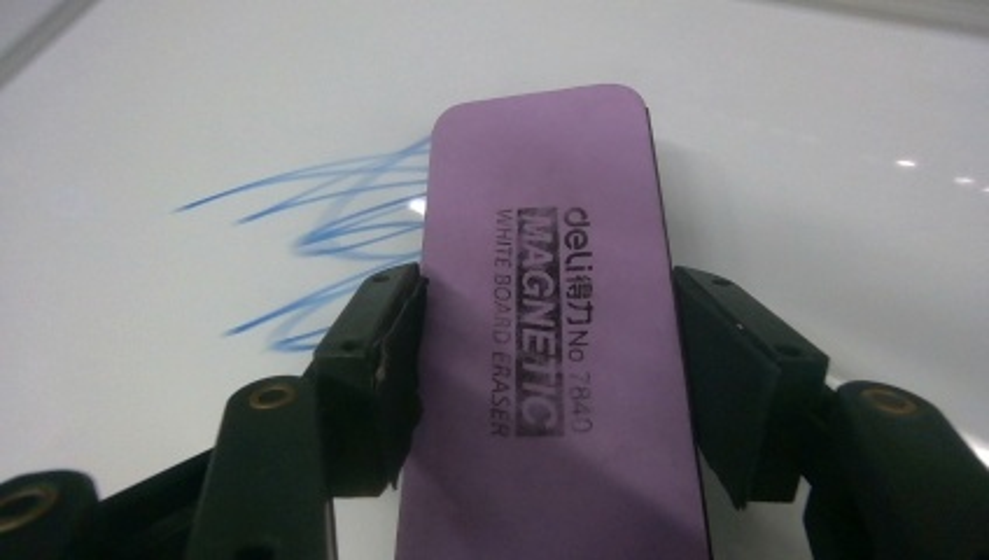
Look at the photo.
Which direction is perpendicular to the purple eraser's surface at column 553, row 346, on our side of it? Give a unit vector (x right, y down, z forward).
(-0.16, -0.35, -0.92)
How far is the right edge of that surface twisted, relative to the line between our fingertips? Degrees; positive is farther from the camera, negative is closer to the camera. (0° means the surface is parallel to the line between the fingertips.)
-10
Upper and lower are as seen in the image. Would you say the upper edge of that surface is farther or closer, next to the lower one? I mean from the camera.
Farther
